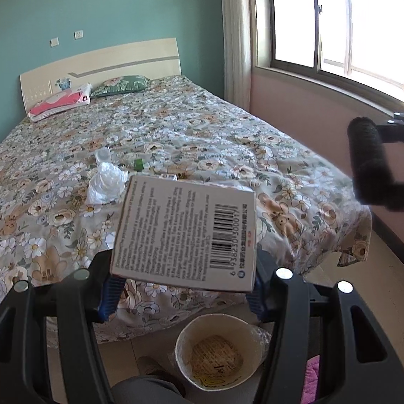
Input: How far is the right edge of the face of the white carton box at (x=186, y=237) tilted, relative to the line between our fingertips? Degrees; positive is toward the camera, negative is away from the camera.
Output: -2
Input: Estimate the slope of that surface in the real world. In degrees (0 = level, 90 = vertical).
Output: 28°
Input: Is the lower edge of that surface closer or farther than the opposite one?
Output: closer
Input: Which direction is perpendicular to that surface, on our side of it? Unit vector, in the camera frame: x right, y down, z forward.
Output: (0.12, -0.37, -0.92)
